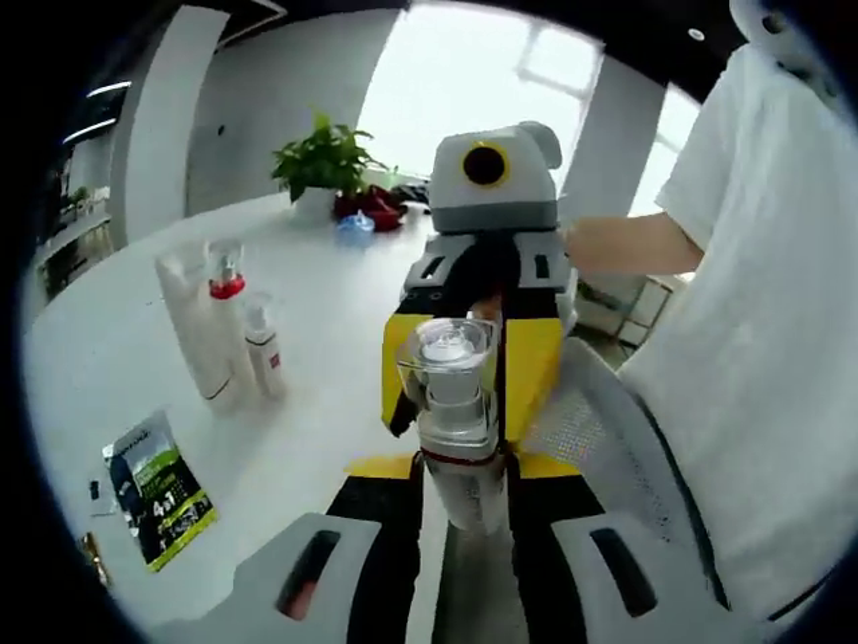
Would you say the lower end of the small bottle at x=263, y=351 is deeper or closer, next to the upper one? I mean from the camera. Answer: Deeper
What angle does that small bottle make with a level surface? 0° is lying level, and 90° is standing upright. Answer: 85°
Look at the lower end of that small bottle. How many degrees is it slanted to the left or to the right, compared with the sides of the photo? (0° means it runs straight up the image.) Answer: 12° right
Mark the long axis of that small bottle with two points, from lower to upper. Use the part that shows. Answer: x=275, y=399 and x=255, y=302
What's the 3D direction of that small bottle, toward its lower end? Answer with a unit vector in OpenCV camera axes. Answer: x=-0.14, y=0.87, z=0.47
